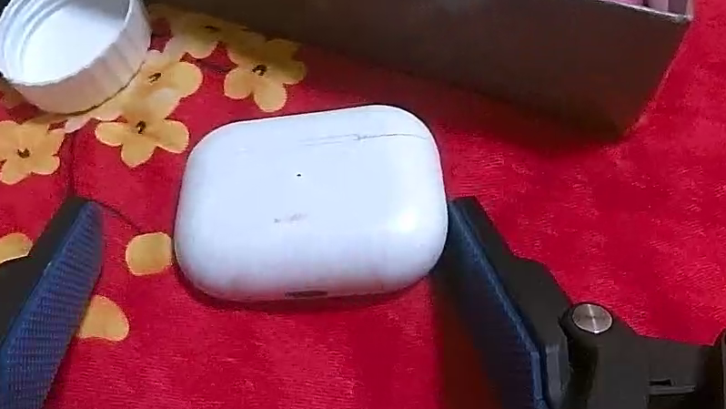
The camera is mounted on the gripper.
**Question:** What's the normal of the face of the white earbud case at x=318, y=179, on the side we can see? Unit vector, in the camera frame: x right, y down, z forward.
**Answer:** x=-0.04, y=-0.45, z=-0.89

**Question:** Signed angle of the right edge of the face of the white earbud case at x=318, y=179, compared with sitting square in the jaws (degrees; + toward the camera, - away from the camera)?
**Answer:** 10

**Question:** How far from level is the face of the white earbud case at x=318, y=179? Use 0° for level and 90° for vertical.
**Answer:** 3 degrees

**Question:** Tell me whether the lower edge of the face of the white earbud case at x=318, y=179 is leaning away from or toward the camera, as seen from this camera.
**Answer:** toward

